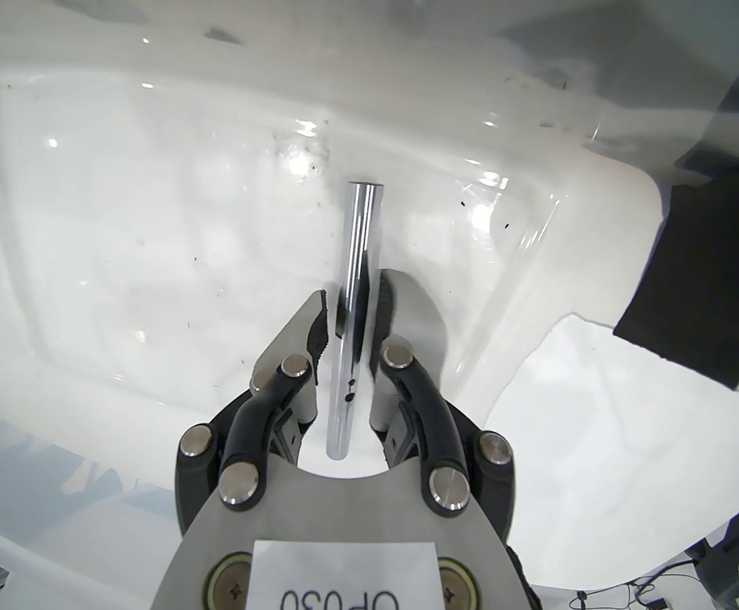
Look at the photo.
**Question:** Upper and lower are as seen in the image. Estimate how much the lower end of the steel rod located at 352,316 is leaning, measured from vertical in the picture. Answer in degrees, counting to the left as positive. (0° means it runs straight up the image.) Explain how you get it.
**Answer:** Ends: lower 336,460; upper 365,181
Result: 6

